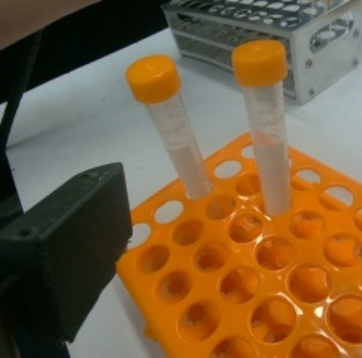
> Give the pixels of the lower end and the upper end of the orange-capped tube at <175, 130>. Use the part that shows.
<203, 196> and <144, 58>
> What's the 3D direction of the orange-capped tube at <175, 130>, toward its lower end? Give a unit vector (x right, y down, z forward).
(0.29, 0.61, 0.73)
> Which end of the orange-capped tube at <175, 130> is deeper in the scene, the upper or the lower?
the lower end
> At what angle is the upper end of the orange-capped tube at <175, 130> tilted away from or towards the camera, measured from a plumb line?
8 degrees towards the camera
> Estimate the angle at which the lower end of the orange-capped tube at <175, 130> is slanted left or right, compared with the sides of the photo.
23 degrees right
